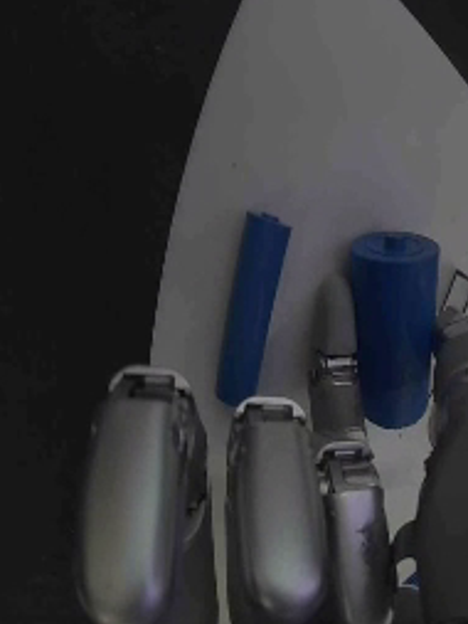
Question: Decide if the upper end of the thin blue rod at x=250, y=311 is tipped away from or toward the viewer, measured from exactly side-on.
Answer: toward the viewer

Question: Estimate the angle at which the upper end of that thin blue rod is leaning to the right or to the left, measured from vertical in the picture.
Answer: to the right by 11 degrees

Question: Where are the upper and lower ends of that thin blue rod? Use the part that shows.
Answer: x=271, y=214 and x=234, y=408

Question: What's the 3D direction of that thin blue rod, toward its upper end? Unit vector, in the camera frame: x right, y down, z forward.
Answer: [0.20, -0.94, -0.28]

